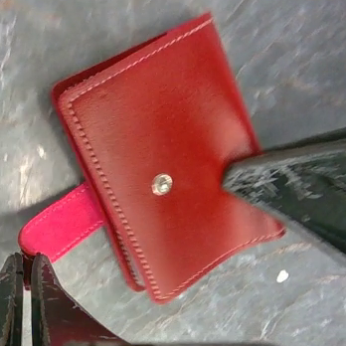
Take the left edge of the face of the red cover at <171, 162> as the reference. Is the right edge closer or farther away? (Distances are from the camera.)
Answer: farther away
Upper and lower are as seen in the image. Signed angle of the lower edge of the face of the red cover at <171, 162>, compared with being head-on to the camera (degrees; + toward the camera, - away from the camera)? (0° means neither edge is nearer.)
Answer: -5
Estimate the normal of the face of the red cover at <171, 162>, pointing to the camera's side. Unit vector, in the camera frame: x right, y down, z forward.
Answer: [0.57, 0.10, -0.82]
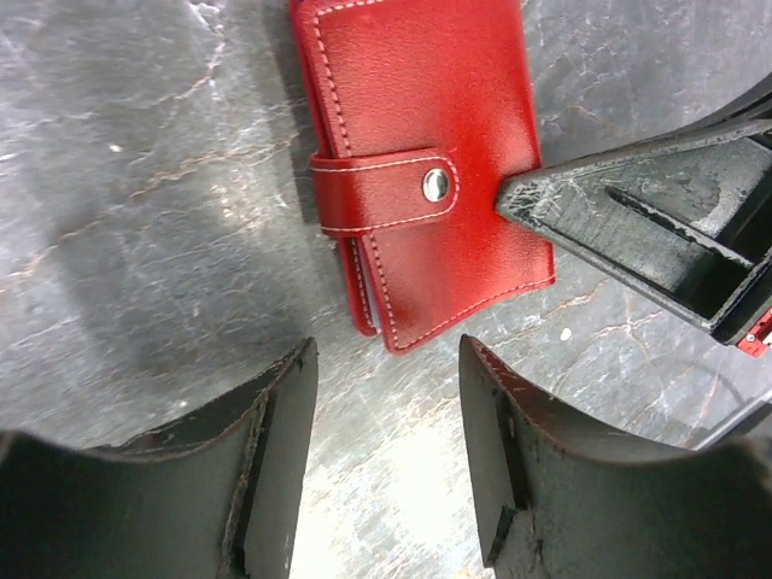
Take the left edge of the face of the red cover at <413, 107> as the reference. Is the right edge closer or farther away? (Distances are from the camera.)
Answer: farther away
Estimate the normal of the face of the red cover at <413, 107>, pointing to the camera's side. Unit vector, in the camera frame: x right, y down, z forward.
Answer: [0.54, 0.25, -0.81]
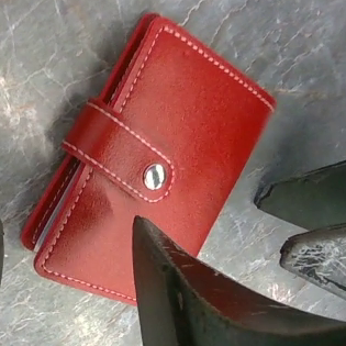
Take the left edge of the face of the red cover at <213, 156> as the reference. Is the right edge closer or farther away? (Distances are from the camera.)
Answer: farther away
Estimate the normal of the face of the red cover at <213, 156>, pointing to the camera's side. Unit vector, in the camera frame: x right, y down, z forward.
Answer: [0.55, 0.23, -0.80]
